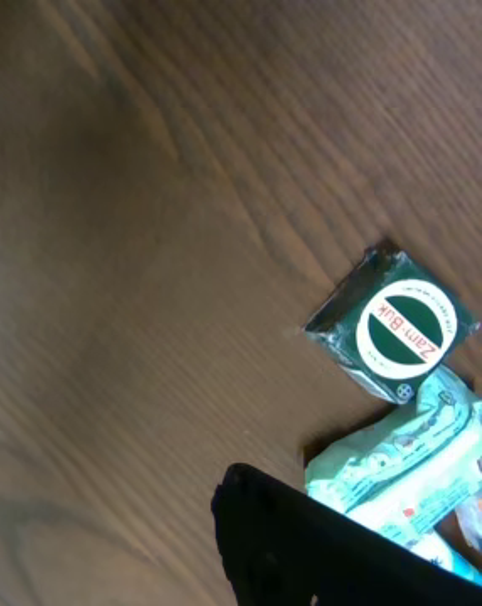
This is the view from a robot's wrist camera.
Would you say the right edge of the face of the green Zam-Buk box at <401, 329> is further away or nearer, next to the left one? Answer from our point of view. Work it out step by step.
Normal (right, down, forward): [0.47, 0.16, -0.87]
Result: further away
